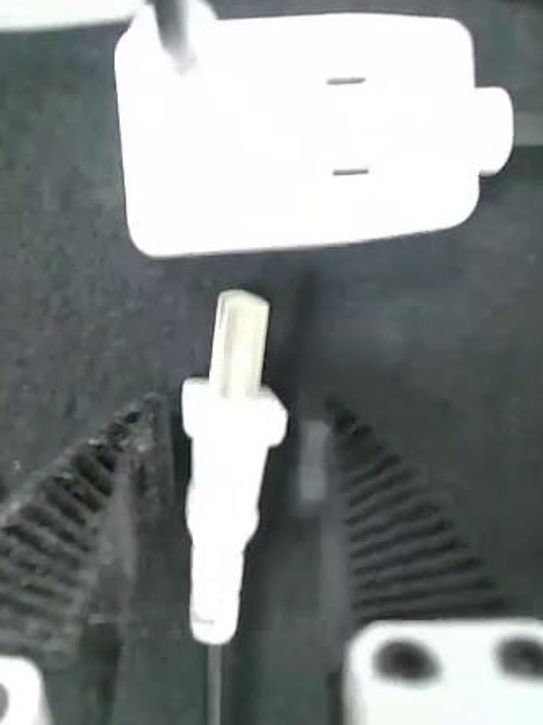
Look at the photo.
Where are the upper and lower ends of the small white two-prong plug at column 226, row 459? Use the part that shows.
column 240, row 290 and column 211, row 644
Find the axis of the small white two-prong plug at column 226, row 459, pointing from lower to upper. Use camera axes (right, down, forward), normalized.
[0.09, -0.96, -0.25]
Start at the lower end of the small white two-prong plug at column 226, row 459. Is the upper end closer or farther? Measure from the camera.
closer
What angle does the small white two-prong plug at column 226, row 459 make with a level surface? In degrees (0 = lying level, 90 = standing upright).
4 degrees
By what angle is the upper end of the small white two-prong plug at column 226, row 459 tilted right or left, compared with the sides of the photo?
right by 5 degrees
